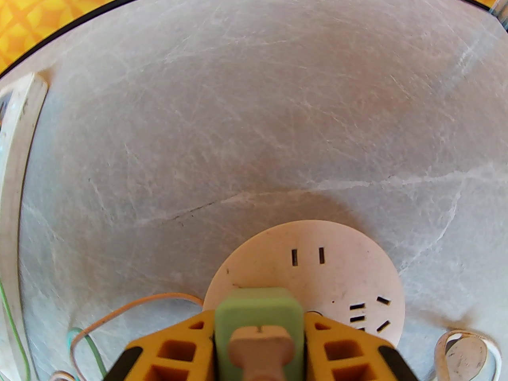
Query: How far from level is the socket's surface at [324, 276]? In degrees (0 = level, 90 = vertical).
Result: 2 degrees.
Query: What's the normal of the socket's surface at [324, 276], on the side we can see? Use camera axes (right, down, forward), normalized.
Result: (-0.04, -0.24, -0.97)
